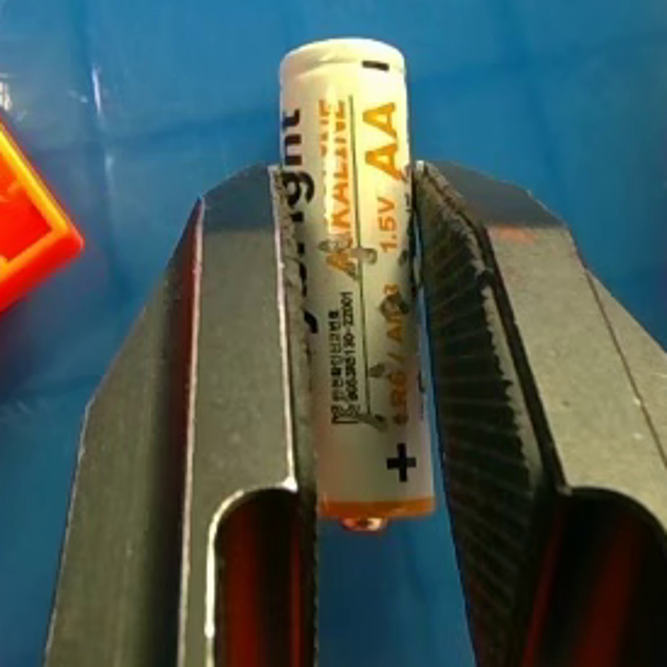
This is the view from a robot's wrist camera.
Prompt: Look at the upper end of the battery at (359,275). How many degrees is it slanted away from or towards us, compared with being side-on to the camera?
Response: Away by 3 deg

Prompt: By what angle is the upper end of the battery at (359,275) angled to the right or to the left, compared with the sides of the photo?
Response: Left by 6 deg

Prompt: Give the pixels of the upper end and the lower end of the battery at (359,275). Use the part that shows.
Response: (333,39) and (386,526)

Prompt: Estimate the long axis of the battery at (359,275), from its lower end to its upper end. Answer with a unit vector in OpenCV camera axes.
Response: (-0.09, -1.00, -0.01)

